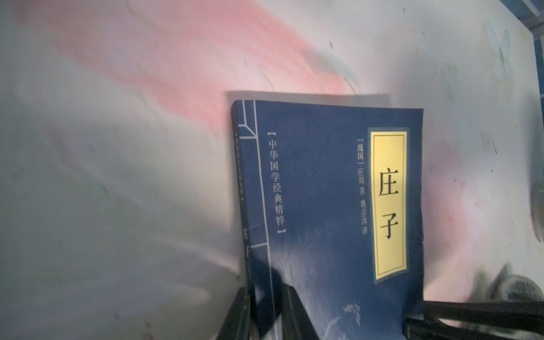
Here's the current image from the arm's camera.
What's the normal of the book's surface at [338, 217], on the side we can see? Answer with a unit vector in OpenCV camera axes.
(0.44, -0.05, -0.90)
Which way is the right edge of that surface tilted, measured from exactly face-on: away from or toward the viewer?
Away
